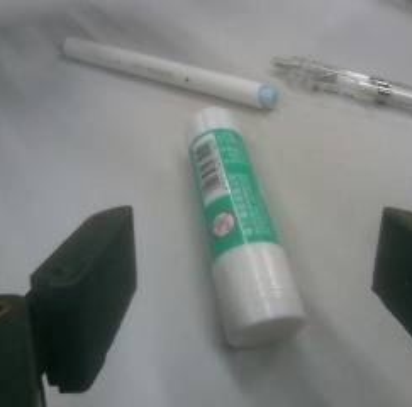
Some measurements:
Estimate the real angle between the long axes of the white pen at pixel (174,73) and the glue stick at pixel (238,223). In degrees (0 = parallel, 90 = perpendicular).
51 deg
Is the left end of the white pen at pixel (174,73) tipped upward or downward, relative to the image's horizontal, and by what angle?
upward by 14 deg
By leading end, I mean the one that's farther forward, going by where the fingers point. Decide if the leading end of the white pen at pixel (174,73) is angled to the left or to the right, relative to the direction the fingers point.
to the left
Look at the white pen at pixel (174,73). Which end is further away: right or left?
the left end
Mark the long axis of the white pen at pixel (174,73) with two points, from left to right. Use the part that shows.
(61,44) and (275,99)
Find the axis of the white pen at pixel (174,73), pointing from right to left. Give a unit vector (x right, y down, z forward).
(-0.87, -0.33, 0.36)
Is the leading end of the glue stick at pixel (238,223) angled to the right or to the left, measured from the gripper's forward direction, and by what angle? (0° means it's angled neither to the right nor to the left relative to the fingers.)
to the left by 14 deg
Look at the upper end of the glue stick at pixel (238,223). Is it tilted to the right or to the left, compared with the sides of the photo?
to the left
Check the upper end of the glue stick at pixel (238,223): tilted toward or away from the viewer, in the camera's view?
away from the viewer
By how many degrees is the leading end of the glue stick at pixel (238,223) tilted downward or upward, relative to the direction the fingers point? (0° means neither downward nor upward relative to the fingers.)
upward by 35 deg
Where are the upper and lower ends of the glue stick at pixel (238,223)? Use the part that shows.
(206,108) and (270,341)
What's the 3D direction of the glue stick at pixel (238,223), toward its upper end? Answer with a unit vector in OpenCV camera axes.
(-0.17, -0.78, 0.60)
